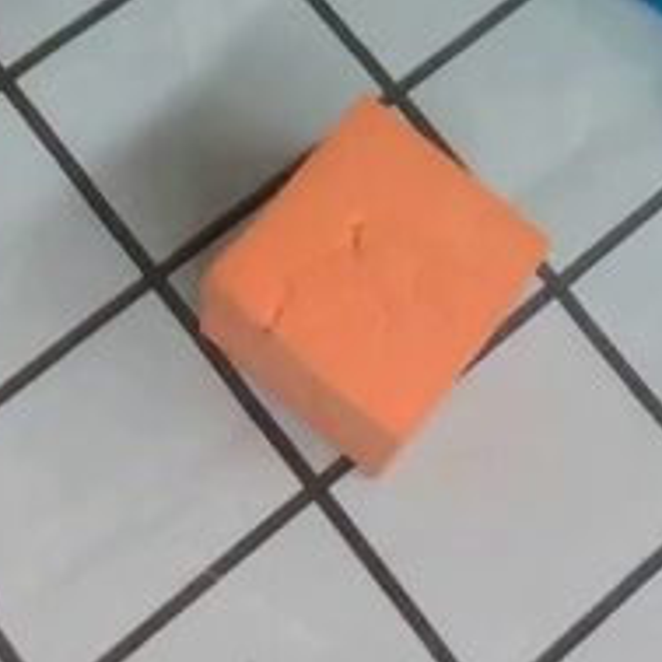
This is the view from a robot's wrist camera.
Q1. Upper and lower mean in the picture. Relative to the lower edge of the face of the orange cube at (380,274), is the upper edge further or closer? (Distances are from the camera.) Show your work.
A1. Normal (right, down, forward): (0.07, -0.16, -0.98)
Result: Further.

